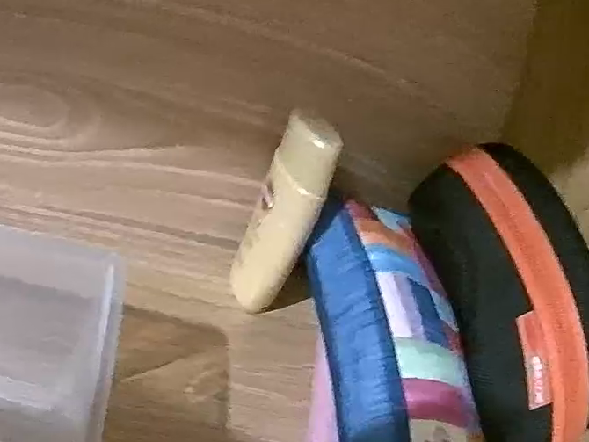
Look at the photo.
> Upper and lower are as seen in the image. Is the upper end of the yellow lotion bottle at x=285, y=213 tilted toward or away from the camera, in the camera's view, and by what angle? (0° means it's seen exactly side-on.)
Toward the camera by 29 degrees
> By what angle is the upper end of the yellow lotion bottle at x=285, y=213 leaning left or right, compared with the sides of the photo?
Right by 21 degrees
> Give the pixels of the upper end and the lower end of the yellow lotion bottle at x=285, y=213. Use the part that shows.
x=318, y=116 and x=244, y=308
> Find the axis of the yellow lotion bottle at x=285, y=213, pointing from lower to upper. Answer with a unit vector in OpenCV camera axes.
[0.37, -0.79, -0.48]
